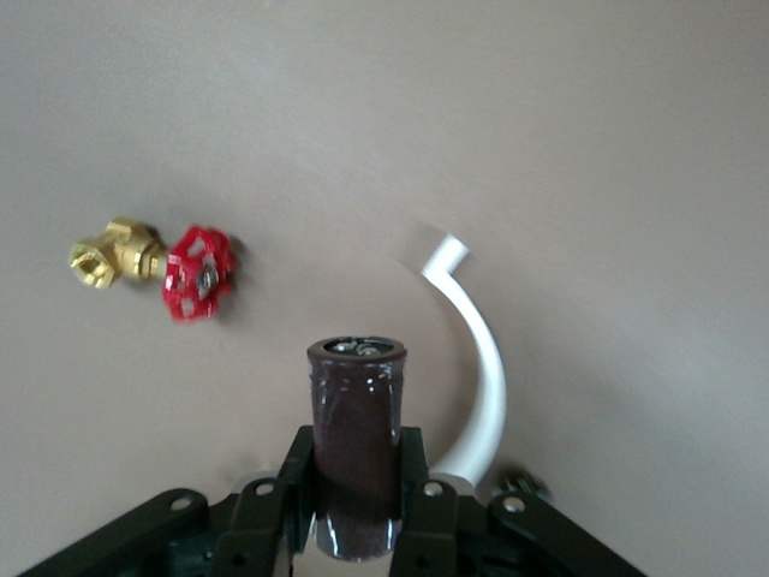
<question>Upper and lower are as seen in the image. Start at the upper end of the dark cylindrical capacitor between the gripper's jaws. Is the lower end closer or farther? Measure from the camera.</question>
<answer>Farther</answer>
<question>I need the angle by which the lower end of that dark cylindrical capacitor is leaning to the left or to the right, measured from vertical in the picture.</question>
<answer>Right by 1 degree</answer>
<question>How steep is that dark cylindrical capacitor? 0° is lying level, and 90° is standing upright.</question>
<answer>1 degree</answer>
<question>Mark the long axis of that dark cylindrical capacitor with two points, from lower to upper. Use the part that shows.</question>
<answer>(356, 559) and (354, 337)</answer>
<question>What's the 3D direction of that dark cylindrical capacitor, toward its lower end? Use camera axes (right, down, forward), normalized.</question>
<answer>(0.00, 1.00, 0.10)</answer>
